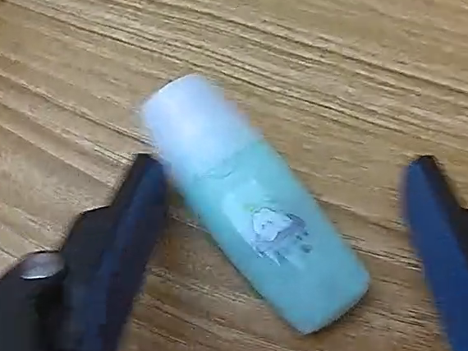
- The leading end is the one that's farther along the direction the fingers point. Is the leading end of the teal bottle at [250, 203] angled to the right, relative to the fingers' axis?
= No
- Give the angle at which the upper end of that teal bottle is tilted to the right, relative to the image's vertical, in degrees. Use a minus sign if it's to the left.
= -38
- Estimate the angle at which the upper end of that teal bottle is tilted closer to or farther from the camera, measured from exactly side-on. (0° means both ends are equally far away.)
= 16 degrees farther
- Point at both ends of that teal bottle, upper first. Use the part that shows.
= [161, 86] and [343, 316]
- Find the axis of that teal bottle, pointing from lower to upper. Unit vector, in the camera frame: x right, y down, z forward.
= (-0.58, -0.75, 0.31)
